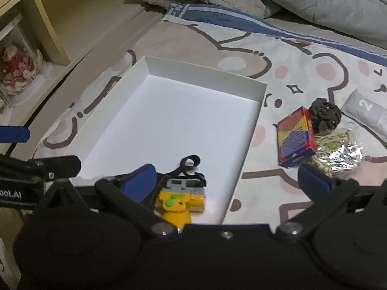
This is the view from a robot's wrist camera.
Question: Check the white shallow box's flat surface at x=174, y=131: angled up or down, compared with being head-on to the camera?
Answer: Up

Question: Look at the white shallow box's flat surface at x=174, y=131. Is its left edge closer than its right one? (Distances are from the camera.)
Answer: No

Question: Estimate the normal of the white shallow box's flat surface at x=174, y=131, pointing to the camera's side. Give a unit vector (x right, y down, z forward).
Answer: x=-0.11, y=-0.52, z=-0.85

